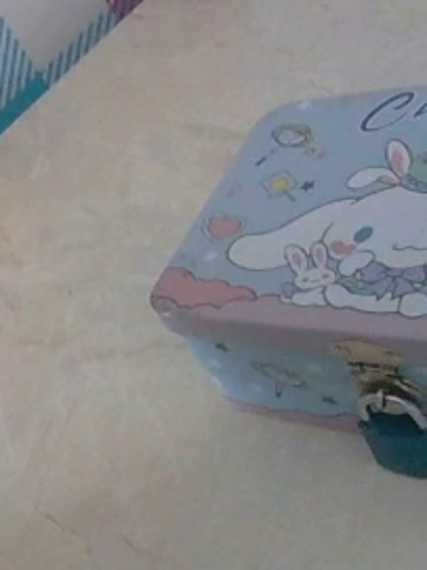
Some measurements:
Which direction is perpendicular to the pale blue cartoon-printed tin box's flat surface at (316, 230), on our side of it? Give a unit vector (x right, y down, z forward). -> x=-0.37, y=-0.64, z=-0.67
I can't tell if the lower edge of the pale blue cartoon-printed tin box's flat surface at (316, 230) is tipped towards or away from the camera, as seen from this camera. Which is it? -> towards
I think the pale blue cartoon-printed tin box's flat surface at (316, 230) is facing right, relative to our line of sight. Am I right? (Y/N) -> N
